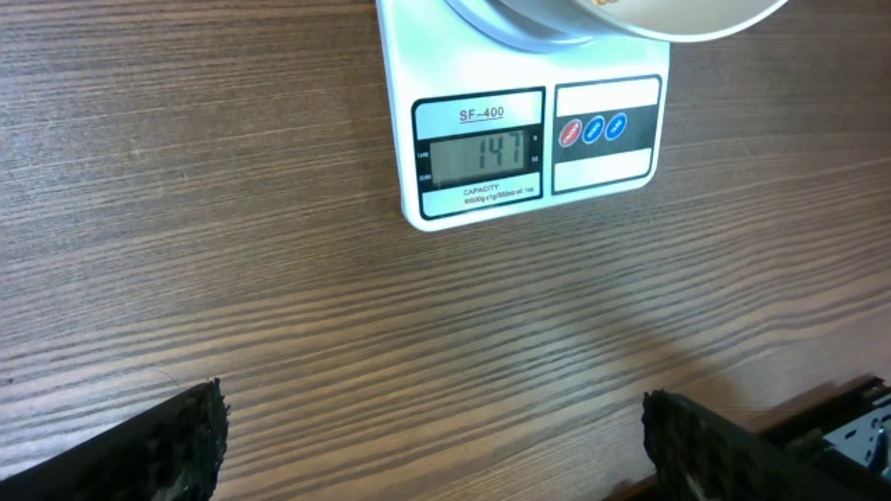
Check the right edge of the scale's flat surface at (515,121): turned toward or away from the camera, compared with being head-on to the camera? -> away from the camera
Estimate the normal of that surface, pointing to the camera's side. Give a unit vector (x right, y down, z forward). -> (0.37, 0.35, -0.86)
